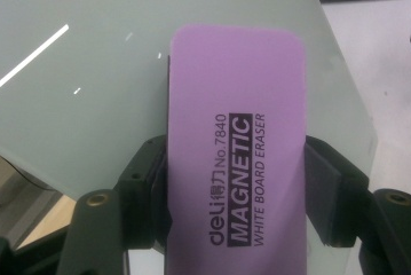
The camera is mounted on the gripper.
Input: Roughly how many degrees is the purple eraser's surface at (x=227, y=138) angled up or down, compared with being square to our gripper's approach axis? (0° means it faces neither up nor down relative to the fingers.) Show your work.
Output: Normal (right, down, forward): (0.09, -0.07, -0.99)
Fingers: (0.01, -0.30, 0.95)
Result: Up by 22°.
